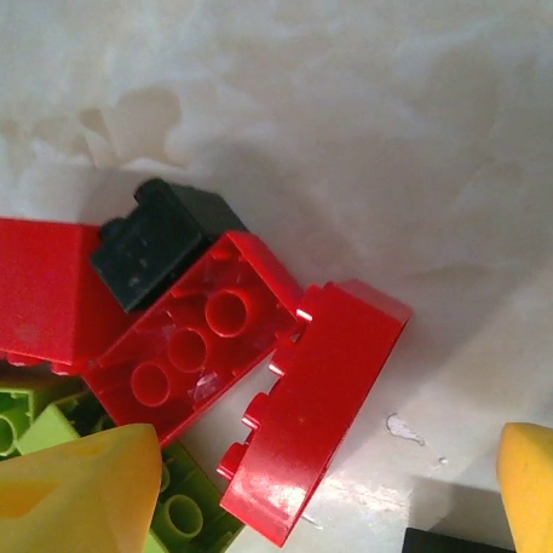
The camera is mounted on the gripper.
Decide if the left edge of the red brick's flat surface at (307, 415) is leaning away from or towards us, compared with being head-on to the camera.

Away from us.

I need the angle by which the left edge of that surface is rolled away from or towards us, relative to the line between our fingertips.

Away from us by 15°.

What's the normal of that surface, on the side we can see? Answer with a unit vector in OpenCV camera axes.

x=-0.35, y=0.02, z=-0.94

